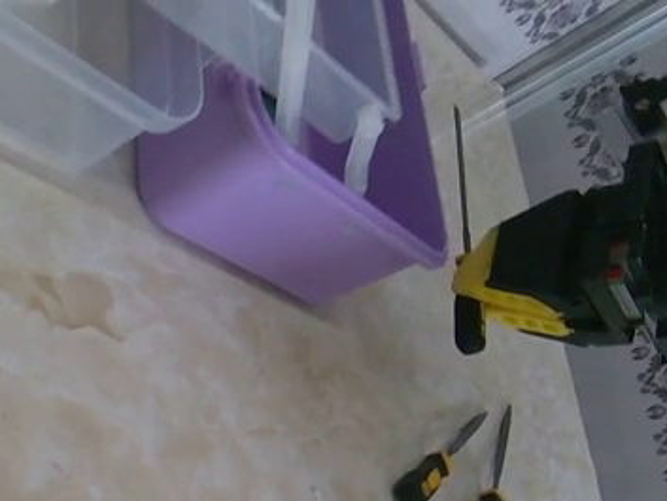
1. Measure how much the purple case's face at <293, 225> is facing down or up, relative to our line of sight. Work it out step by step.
Normal (right, down, forward): x=0.06, y=0.88, z=-0.47
Result: 60 degrees down
